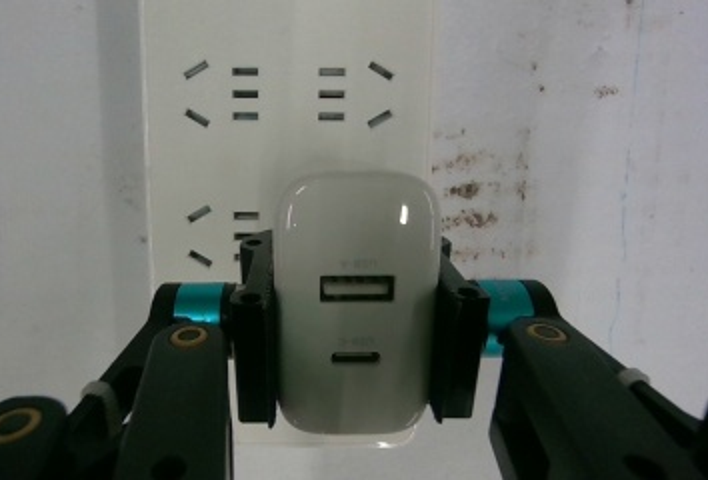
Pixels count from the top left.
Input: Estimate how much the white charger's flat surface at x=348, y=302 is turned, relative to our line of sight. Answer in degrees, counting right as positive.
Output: 6
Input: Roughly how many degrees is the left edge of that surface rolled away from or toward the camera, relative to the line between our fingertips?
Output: Away from the camera by 2 degrees
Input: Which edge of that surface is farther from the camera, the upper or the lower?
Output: The lower edge
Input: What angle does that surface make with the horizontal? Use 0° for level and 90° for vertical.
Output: 2 degrees
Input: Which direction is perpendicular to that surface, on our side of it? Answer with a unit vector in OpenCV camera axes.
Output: (0.11, 0.15, -0.98)
